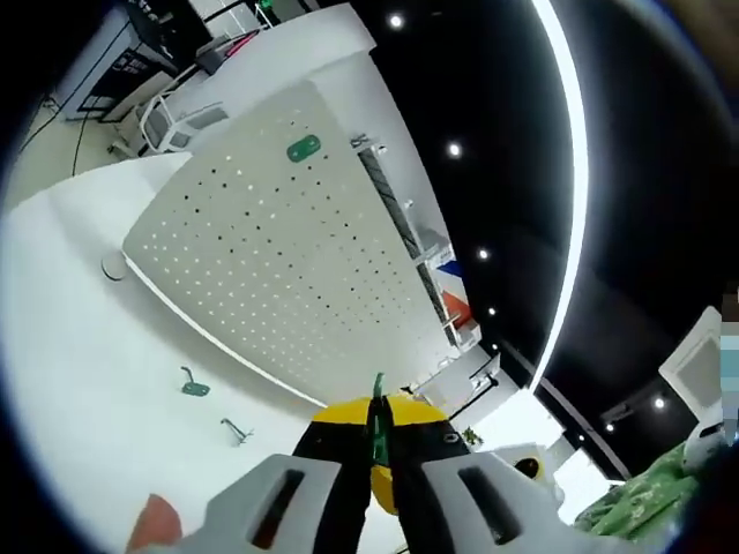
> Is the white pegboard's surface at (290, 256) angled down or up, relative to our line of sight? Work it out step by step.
Normal (right, down, forward): (0.37, 0.48, -0.80)
Result: down
